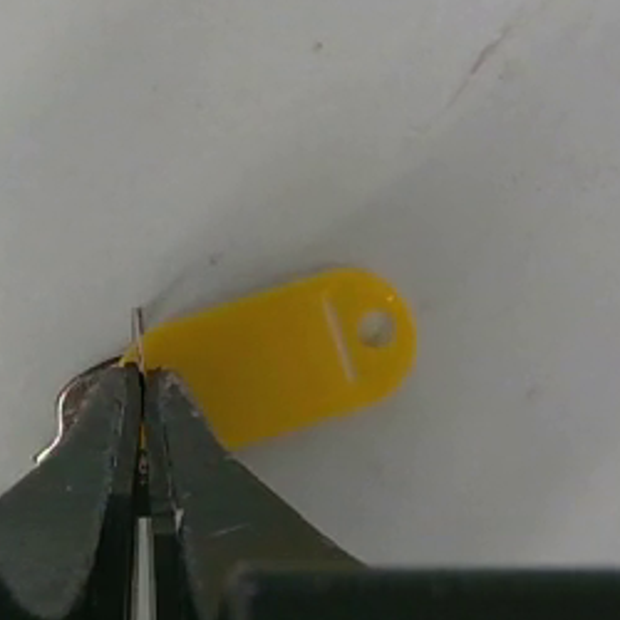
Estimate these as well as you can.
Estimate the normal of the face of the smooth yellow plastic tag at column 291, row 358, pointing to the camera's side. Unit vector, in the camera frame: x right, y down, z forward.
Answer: x=0.20, y=-0.11, z=-0.97
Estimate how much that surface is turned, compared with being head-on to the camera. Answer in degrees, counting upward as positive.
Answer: 4
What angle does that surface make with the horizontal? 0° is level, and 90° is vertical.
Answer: 2°.
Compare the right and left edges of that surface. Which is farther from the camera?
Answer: Right.
